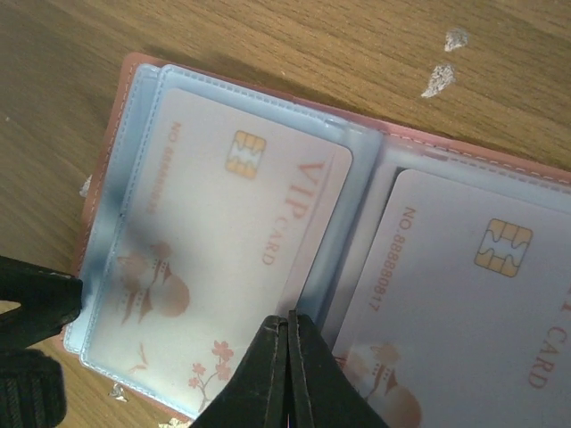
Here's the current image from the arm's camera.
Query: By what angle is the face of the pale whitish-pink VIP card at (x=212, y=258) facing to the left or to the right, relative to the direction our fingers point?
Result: Left by 12°
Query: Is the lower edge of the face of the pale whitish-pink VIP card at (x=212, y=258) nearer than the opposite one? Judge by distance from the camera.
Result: No
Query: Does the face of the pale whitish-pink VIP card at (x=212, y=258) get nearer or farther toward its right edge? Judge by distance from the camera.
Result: Nearer
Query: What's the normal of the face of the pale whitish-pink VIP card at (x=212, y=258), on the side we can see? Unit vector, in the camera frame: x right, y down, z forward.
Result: (-0.20, 0.07, -0.98)
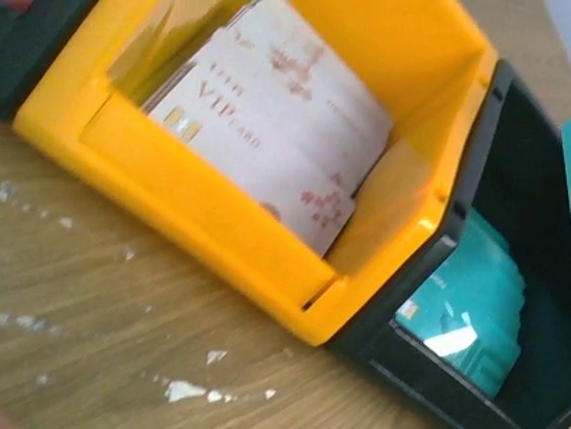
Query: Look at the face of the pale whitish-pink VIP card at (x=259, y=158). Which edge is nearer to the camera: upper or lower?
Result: Lower
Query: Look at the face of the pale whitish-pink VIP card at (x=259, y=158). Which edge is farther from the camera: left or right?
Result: Right
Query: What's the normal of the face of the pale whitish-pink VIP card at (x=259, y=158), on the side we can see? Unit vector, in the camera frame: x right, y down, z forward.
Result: (0.43, -0.30, -0.85)
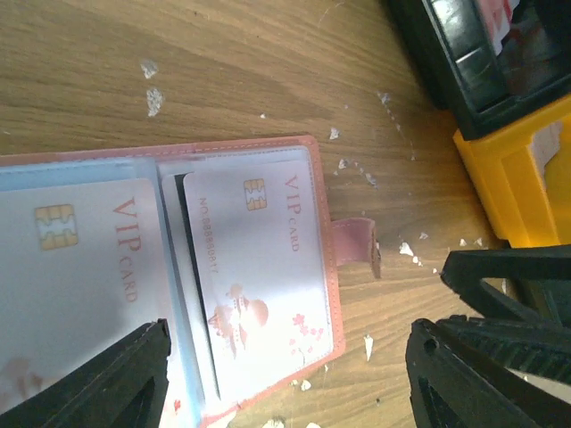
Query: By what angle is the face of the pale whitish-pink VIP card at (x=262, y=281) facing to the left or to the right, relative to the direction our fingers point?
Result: Right by 38°
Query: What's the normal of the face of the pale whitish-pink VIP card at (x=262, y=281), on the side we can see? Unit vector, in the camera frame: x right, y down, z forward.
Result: (0.58, 0.02, -0.81)
